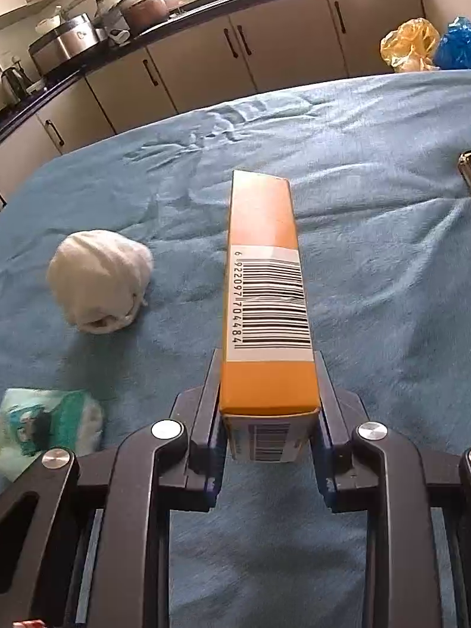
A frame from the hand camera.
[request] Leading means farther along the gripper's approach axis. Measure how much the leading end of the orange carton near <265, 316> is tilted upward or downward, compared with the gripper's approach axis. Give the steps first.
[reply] Ends: upper <260, 169>; lower <270, 462>
Axis, lower to upper (right, down, forward): [0.02, -0.81, 0.58]
Fingers: [0.07, -0.38, 0.92]
Result: Up by 32 deg.
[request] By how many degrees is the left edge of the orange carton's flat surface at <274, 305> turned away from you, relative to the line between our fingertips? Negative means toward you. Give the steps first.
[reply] Normal (right, down, forward): [0.04, -0.60, -0.80]
Line between the fingertips: [1.00, 0.01, -0.07]
Result: -5
